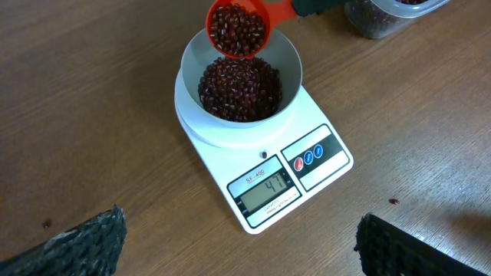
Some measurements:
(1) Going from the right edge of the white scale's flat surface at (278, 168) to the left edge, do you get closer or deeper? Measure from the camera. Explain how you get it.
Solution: Normal (right, down, forward): (0.12, -0.22, -0.97)
Result: Closer
